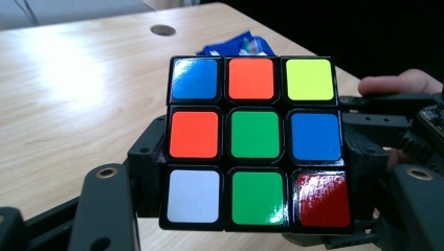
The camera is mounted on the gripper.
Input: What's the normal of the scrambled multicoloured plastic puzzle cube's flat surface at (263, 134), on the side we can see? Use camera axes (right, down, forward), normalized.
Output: (-0.06, -0.20, -0.98)
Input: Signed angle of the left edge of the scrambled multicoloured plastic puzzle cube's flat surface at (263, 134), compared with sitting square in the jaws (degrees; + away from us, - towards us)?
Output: 3
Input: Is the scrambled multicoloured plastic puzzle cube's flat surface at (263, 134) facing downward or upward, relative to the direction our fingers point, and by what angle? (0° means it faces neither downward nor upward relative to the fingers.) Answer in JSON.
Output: {"direction": "up", "degrees": 29}
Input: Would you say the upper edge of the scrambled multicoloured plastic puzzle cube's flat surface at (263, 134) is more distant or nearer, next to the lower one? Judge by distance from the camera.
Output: More distant.
